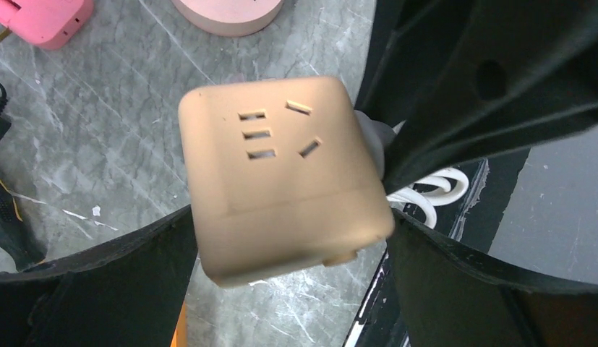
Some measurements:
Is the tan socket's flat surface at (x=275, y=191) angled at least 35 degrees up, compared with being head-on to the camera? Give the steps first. Normal (right, down, forward): (0.17, -0.36, -0.92)
Result: no
